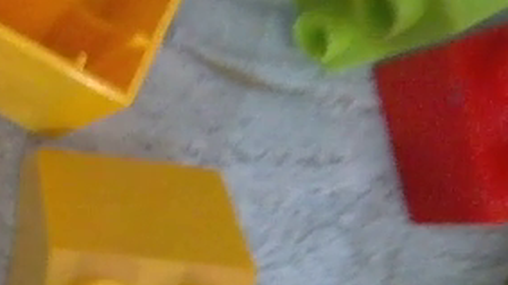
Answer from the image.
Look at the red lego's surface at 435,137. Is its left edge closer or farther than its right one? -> farther
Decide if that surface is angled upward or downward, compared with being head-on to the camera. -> down
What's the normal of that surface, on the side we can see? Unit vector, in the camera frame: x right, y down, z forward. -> x=-0.82, y=0.27, z=-0.50
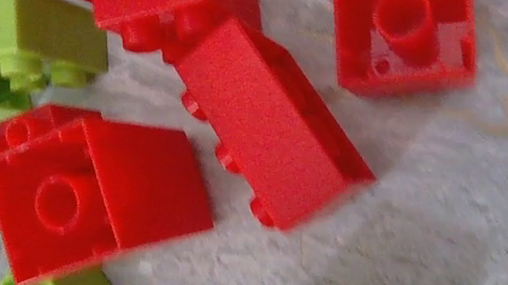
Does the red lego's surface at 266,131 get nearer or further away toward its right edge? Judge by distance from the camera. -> nearer
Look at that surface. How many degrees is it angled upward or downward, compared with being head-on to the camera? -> up by 6 deg
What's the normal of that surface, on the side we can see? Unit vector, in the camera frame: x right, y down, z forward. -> x=-0.43, y=-0.08, z=-0.90
